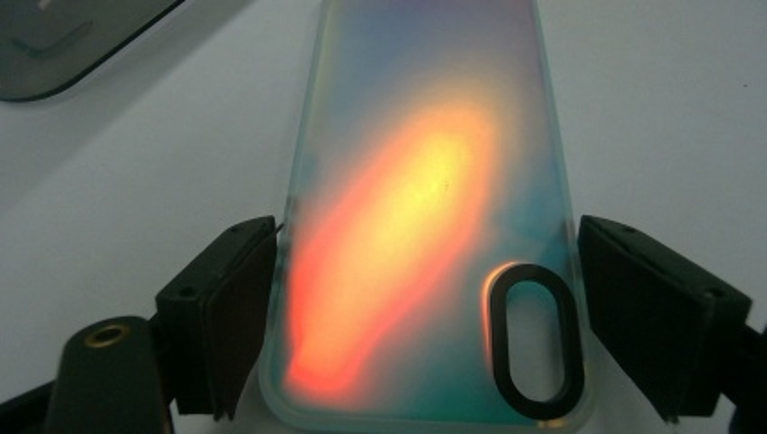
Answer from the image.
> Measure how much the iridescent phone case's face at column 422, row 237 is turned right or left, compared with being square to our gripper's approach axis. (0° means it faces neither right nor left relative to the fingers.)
2 degrees left
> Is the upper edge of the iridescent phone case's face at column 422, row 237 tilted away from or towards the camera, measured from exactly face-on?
Away from the camera
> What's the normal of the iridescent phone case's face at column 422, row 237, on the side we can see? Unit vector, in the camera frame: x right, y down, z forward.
x=-0.02, y=-0.45, z=-0.89
